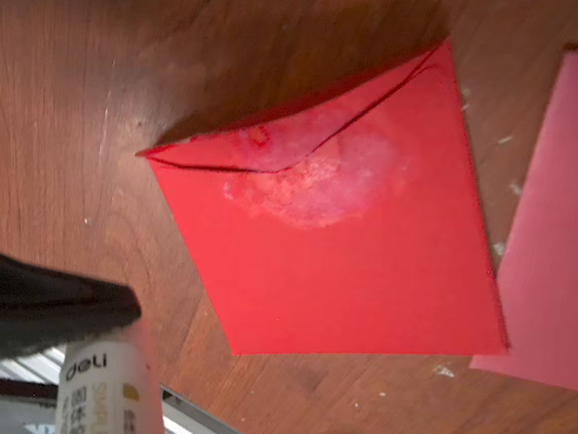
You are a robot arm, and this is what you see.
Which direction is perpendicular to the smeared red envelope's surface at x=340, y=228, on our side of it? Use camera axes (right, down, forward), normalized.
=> x=-0.17, y=0.48, z=-0.86
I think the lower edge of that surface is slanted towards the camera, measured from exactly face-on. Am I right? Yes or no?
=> no
